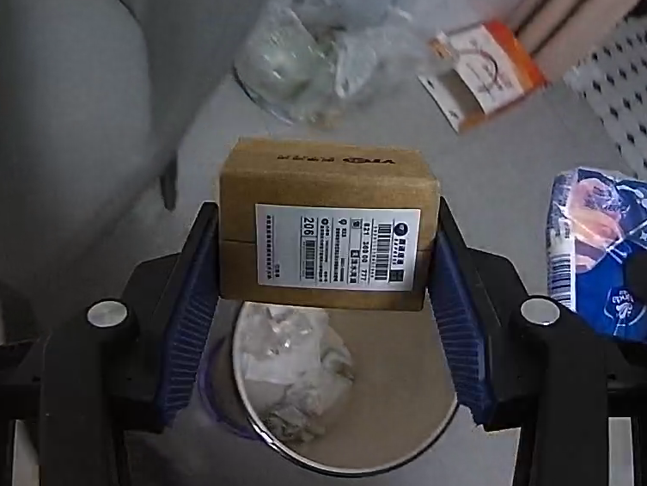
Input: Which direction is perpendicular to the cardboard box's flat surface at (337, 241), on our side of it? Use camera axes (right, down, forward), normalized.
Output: [-0.01, 0.41, -0.91]
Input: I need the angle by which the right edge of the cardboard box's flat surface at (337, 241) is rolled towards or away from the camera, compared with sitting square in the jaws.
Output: Towards by 1°
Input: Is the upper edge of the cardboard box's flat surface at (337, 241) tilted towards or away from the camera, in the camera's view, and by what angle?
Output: Towards by 24°
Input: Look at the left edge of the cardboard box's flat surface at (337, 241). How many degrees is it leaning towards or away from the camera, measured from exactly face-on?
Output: Towards by 1°
